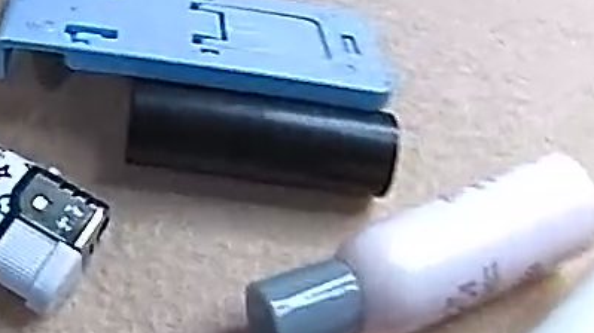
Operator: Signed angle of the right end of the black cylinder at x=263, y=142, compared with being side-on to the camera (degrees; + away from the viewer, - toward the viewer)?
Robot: 8
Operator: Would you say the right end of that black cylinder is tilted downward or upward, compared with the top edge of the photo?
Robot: downward
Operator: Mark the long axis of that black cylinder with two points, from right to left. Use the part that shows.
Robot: x=397, y=166 and x=127, y=121
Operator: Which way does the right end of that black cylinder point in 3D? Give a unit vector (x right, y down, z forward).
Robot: x=0.97, y=0.15, z=0.18
